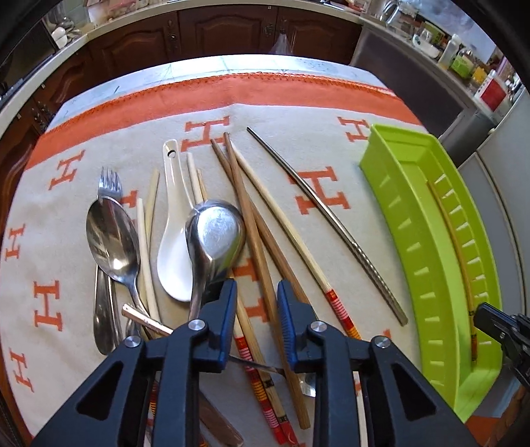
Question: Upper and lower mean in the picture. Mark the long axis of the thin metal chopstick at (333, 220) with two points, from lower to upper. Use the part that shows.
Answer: (405, 324) and (247, 127)

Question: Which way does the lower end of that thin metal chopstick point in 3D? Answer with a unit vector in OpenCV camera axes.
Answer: (0.58, 0.76, -0.28)

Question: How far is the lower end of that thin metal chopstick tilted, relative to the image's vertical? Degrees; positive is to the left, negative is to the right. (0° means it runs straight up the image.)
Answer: -39

